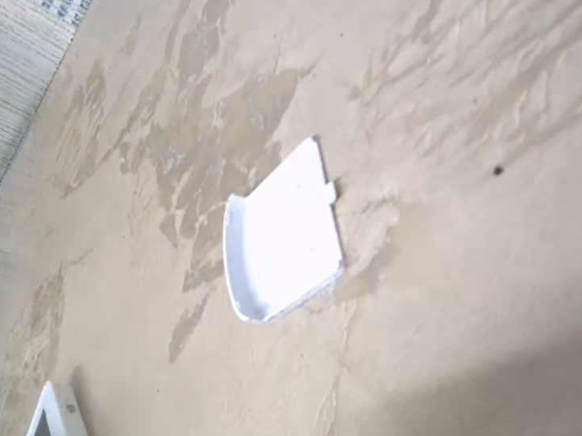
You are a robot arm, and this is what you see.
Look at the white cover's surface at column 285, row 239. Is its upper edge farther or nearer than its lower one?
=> Farther
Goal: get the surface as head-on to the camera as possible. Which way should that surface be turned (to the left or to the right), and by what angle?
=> Turn it 48 degrees right
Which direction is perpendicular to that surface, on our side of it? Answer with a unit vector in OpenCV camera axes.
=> x=-0.70, y=-0.33, z=-0.63
